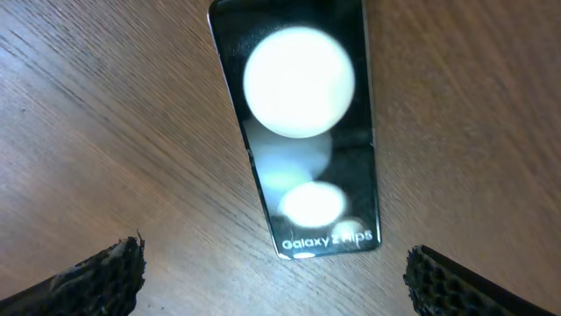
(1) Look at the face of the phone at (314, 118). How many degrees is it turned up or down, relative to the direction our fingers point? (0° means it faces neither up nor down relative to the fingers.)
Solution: 0 degrees
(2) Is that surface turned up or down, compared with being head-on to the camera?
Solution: Down
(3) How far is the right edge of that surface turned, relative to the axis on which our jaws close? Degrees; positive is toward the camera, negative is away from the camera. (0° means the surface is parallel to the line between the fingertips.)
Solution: 5
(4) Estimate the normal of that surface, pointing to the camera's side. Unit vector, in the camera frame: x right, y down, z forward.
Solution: [-0.08, 0.44, -0.89]
